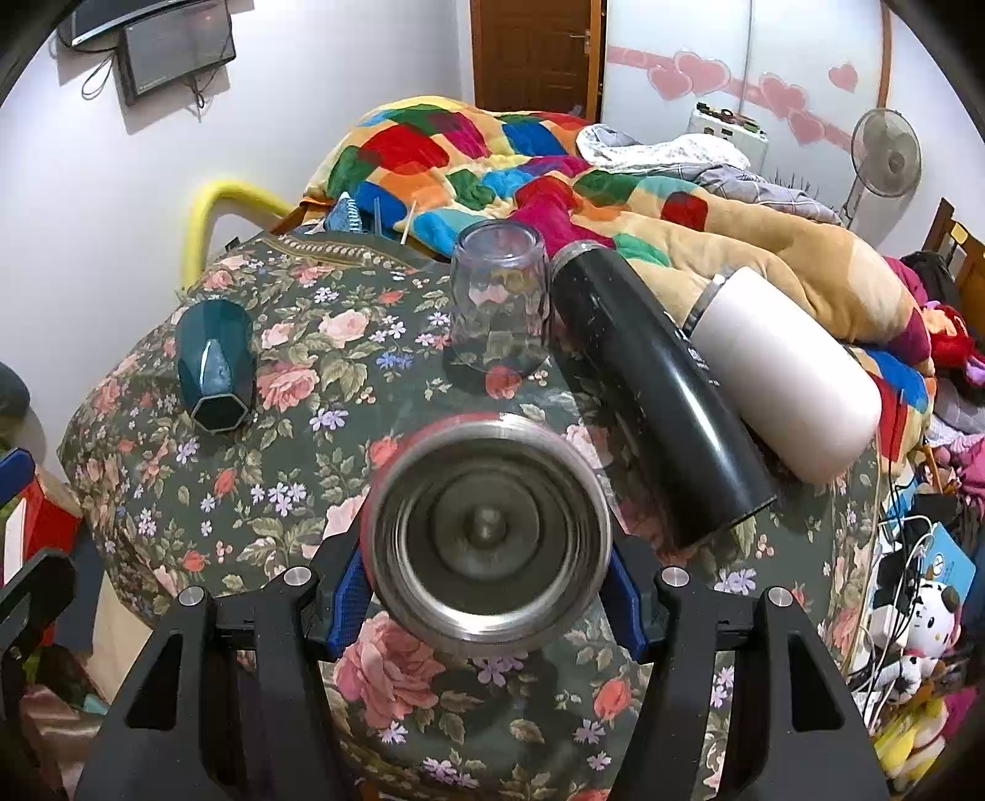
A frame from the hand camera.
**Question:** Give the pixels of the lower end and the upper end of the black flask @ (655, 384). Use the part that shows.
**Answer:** (730, 529) and (563, 249)

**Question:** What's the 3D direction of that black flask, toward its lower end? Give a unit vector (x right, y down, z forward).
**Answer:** [0.26, 0.78, -0.57]

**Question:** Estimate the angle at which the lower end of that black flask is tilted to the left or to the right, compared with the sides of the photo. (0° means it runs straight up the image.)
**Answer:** 31° to the right

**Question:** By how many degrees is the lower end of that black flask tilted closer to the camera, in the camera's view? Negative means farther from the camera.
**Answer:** 32

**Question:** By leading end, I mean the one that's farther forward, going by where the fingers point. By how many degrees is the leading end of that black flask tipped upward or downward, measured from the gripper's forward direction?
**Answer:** 40° upward

